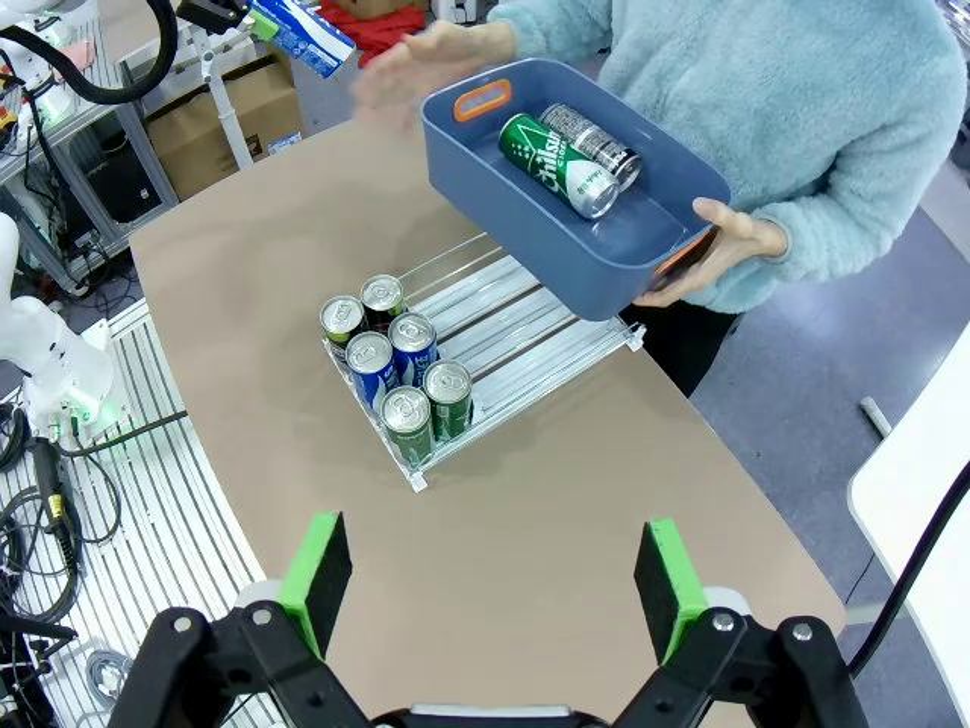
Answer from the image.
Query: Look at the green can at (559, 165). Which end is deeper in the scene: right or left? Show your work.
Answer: Ends: left (504, 126); right (612, 205)
Axis, right to left (right, down, forward): [-0.65, -0.68, 0.34]
Result: Left.
